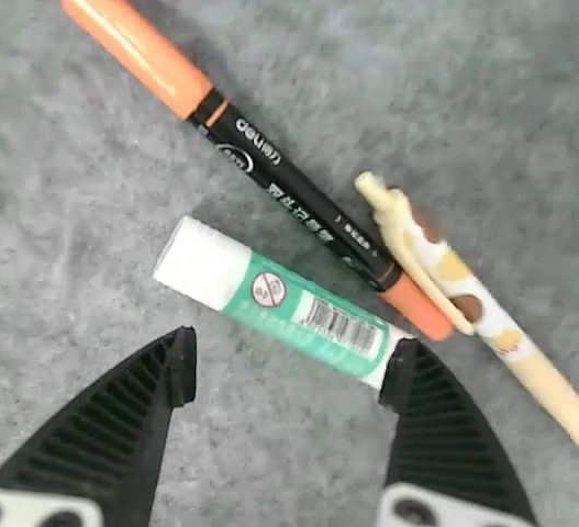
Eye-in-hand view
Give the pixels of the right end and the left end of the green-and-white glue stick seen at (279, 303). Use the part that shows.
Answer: (398, 364) and (166, 245)
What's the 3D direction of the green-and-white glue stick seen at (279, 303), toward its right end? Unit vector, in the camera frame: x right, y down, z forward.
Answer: [0.84, 0.45, 0.29]
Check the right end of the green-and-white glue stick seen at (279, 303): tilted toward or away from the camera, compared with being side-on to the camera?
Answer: Away
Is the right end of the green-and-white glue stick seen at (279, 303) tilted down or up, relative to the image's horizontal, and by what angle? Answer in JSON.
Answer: {"direction": "down", "degrees": 27}
